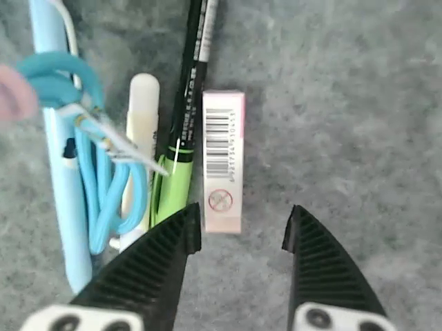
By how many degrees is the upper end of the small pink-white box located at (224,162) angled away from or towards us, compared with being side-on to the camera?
18° towards
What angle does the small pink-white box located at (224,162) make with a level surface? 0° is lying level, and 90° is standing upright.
0°
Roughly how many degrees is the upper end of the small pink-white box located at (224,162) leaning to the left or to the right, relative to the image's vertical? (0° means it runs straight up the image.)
0°
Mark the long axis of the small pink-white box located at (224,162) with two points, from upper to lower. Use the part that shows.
(224,90) and (223,233)
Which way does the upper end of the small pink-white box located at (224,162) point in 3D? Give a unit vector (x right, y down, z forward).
x=0.00, y=-0.95, z=-0.30
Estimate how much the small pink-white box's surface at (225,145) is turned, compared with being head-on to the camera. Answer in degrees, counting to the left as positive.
-5
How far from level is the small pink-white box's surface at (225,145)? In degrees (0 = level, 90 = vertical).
3°
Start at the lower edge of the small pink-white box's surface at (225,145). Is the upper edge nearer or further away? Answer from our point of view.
Nearer
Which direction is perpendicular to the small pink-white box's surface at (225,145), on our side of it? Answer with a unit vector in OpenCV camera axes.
x=0.07, y=0.31, z=-0.95
